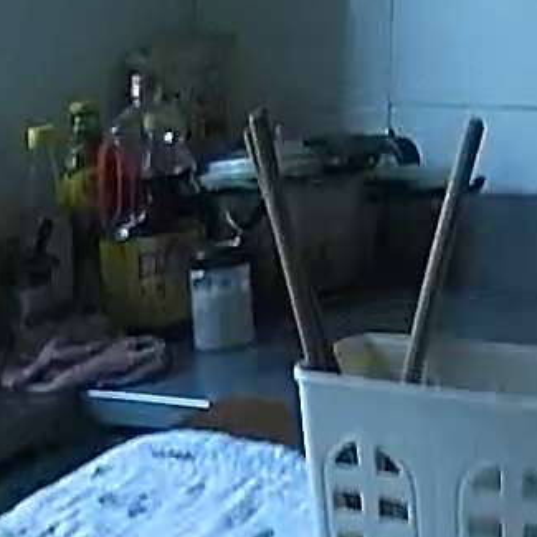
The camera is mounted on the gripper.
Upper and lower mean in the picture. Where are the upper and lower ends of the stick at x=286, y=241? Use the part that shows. x=251, y=108 and x=323, y=374
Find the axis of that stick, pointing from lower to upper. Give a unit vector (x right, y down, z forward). (-0.29, -0.95, 0.08)
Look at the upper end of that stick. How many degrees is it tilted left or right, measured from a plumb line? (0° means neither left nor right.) 14 deg left
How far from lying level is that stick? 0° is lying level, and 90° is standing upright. 71 deg
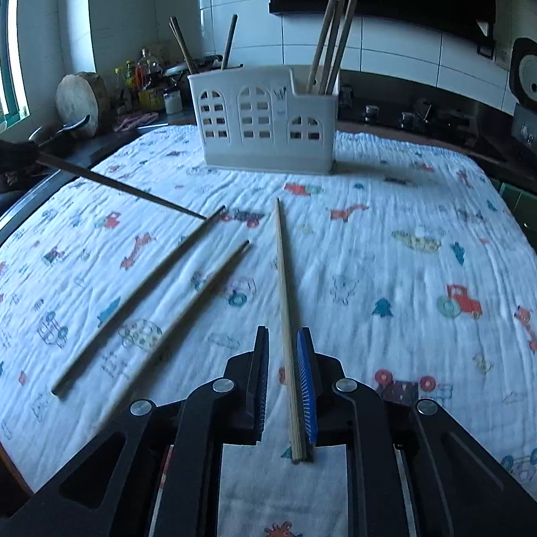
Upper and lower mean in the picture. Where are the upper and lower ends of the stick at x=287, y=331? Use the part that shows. x=275, y=198 and x=298, y=462
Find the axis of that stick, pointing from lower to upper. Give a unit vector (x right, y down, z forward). (-0.03, -0.73, 0.69)
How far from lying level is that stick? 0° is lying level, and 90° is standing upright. 2 deg
